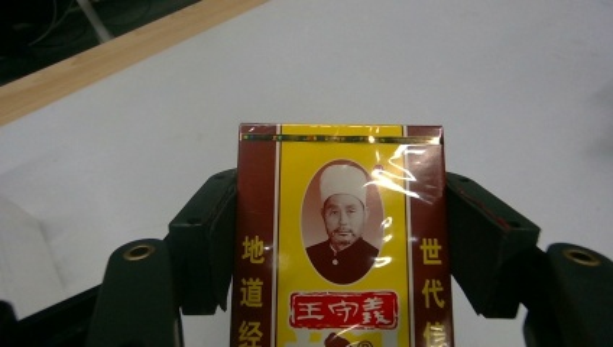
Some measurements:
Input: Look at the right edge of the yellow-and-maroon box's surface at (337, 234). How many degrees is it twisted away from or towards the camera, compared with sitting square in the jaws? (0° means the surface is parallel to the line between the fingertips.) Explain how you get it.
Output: Normal (right, down, forward): x=-0.01, y=-0.16, z=-0.99
Line between the fingertips: x=1.00, y=0.00, z=0.00
Result: 0 degrees
